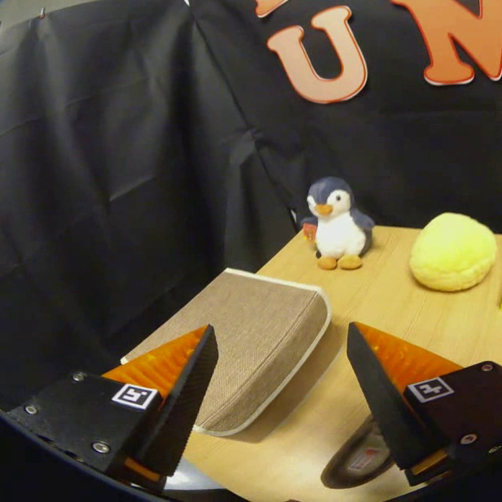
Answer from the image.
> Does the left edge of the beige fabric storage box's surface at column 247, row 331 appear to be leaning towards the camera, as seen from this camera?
no
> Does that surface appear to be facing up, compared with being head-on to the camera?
yes
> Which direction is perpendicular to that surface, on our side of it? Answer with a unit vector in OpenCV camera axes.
x=-0.42, y=-0.75, z=-0.52
